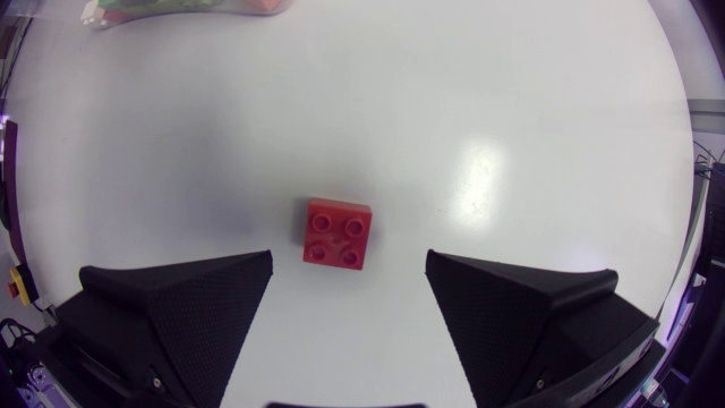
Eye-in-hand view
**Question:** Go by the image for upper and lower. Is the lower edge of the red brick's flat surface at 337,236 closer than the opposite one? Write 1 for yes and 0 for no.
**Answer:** 0

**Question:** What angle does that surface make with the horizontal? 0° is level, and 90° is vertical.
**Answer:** 1°

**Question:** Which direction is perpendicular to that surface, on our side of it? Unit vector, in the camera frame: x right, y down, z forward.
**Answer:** x=0.06, y=0.16, z=-0.99

